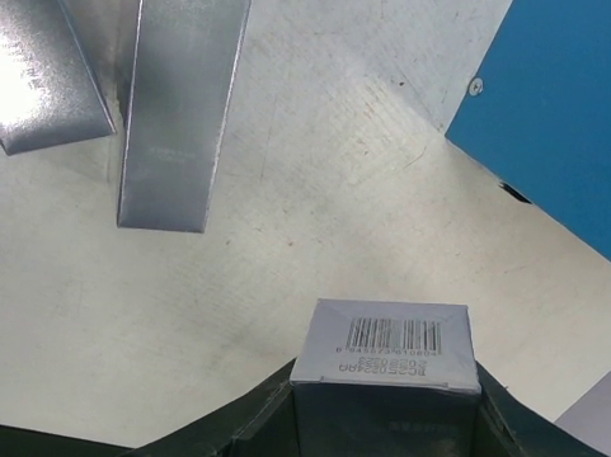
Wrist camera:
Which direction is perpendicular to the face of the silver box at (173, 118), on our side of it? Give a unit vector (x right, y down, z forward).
(0.36, 0.51, -0.78)
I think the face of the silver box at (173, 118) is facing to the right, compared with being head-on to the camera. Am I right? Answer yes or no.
yes
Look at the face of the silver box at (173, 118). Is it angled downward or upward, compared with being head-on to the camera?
downward
